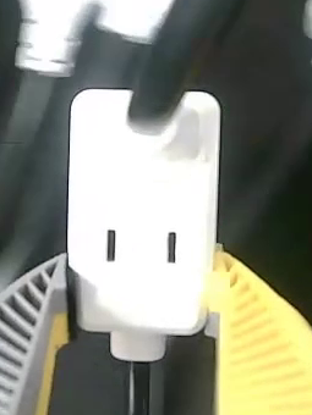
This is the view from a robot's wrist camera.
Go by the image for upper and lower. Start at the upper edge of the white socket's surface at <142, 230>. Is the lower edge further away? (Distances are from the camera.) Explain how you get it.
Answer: Normal (right, down, forward): (-0.06, 0.10, -0.99)
Result: yes
